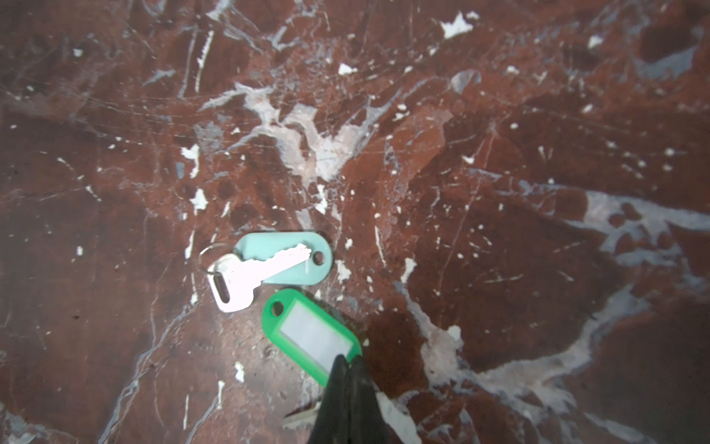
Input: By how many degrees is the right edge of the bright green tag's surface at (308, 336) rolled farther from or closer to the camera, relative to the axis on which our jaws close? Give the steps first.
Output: Normal (right, down, forward): [-0.17, -0.16, -0.97]
Line between the fingertips: [1.00, 0.00, 0.05]
Result: closer to the camera by 13 deg
